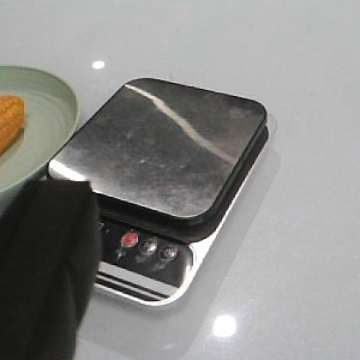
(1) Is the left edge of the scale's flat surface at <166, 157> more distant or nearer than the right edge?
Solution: more distant
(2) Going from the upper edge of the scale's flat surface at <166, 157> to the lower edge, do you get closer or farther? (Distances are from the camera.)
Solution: closer
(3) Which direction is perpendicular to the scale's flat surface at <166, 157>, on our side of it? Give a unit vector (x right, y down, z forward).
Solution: [-0.09, -0.72, -0.68]
